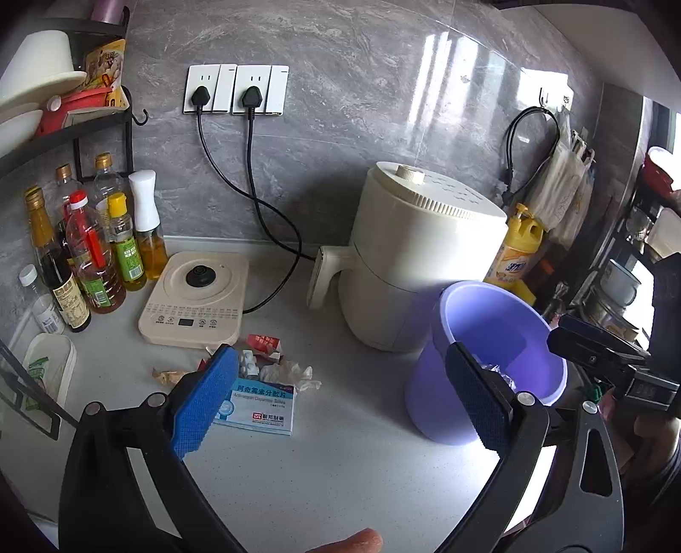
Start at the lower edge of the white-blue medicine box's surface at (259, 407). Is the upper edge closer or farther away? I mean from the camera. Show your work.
Normal (right, down, forward): x=0.19, y=-0.78, z=-0.60
Result: farther away
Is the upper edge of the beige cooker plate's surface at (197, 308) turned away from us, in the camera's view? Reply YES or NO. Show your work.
Normal (right, down, forward): x=0.19, y=-0.78, z=-0.59
Result: YES
